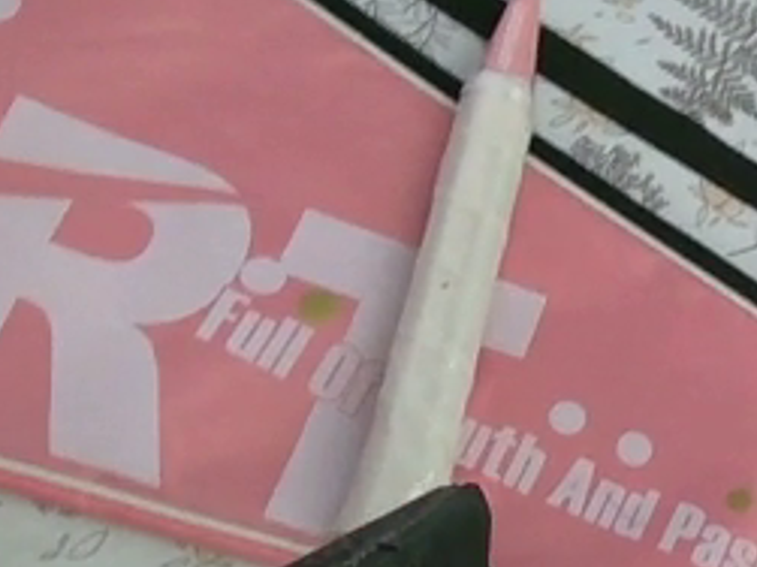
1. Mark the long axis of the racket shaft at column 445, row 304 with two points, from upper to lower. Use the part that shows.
column 506, row 73 and column 384, row 538
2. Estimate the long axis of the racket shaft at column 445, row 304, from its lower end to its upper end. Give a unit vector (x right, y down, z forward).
[0.25, -0.89, 0.39]
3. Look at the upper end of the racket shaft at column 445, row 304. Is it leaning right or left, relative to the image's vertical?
Right
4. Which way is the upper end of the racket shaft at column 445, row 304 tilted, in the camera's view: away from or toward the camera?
Away
